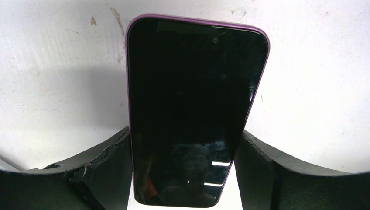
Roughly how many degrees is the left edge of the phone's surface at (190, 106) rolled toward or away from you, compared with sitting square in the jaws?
toward me by 2 degrees

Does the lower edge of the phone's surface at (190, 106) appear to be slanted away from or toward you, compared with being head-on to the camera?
away from me

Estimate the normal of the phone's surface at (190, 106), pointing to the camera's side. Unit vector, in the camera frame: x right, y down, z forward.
[0.02, 0.48, -0.88]

